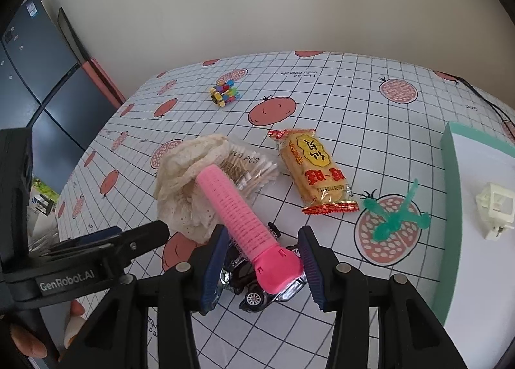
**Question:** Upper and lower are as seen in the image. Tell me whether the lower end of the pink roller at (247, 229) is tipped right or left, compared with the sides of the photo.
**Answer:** right

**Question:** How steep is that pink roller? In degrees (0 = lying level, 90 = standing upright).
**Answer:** 6 degrees

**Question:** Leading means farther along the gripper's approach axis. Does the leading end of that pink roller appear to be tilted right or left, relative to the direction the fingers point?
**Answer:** left

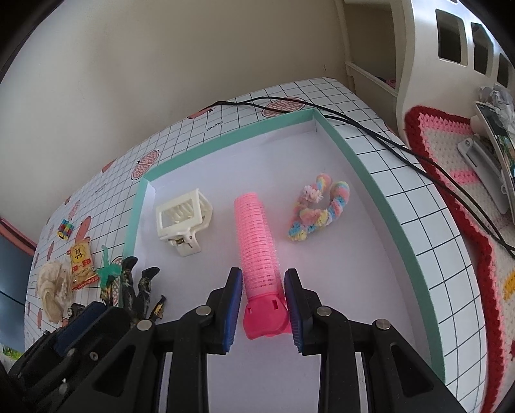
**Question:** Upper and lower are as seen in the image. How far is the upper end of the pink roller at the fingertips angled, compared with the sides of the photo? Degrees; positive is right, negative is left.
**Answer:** -10

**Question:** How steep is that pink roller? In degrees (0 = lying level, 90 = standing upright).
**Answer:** 1 degree

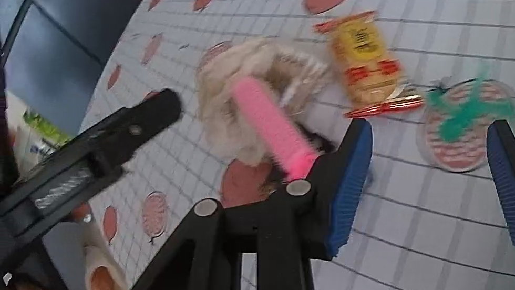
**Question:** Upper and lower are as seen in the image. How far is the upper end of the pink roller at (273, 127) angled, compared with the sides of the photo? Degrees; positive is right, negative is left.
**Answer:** -37

